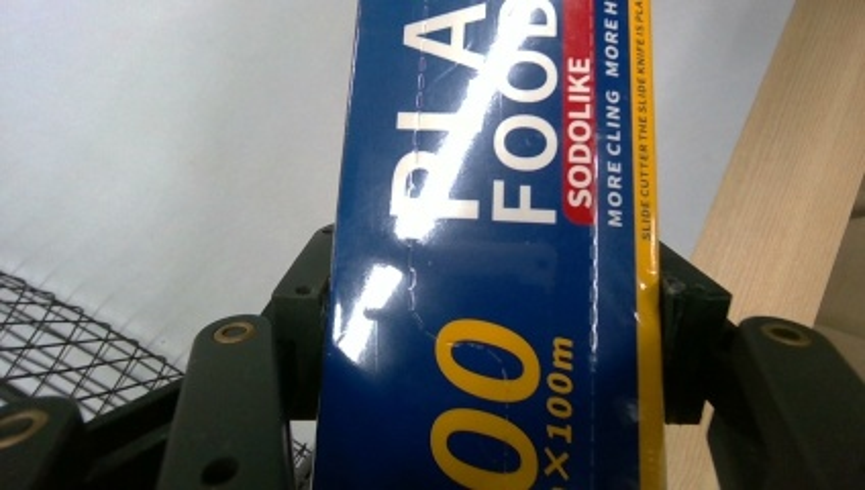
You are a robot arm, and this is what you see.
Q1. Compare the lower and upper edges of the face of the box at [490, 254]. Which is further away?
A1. Upper.

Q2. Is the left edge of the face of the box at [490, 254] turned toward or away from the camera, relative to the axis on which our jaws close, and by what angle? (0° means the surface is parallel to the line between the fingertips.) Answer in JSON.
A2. {"direction": "away", "degrees": 4}

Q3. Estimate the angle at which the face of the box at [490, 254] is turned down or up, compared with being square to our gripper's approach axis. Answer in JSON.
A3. {"direction": "up", "degrees": 29}

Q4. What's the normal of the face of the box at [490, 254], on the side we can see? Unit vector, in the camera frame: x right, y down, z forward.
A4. (-0.08, -0.20, -0.98)

